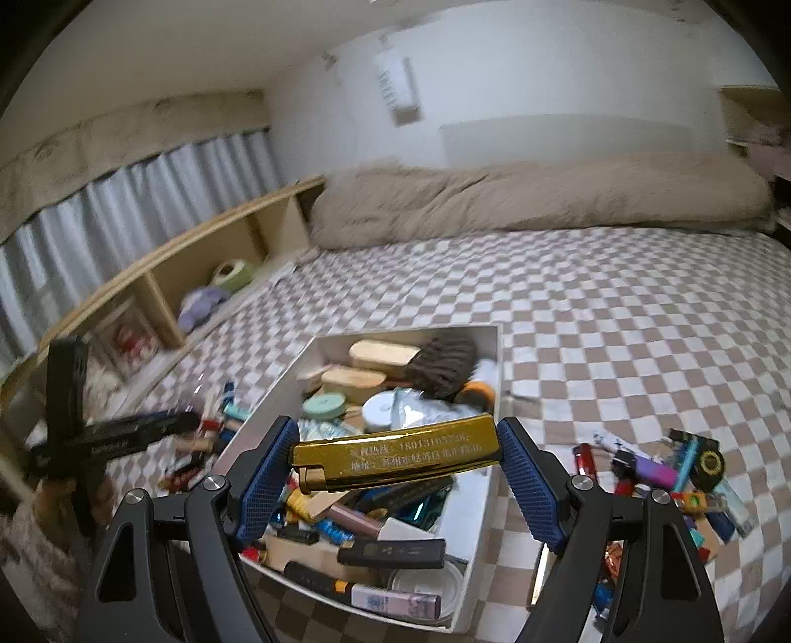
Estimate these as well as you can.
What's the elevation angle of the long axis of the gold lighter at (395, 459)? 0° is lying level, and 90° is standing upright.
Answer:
12 deg
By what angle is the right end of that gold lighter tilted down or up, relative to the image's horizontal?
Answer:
up by 10 deg
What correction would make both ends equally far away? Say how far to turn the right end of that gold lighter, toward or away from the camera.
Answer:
turn it toward the camera by 3 deg
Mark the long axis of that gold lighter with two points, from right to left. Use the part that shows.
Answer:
(498, 436) and (291, 472)
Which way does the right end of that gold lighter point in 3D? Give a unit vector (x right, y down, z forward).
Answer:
[0.98, -0.14, 0.13]
